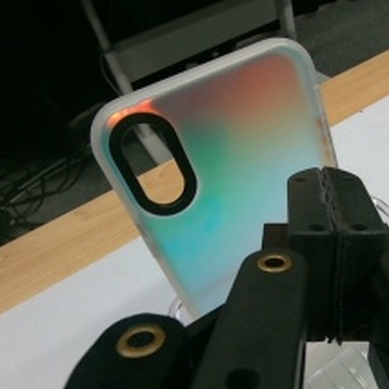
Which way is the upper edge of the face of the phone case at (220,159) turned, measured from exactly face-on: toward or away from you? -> Toward me.
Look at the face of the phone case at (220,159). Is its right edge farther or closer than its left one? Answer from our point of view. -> Farther.
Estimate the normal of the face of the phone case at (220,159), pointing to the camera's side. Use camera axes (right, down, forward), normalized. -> (0.32, 0.35, -0.88)
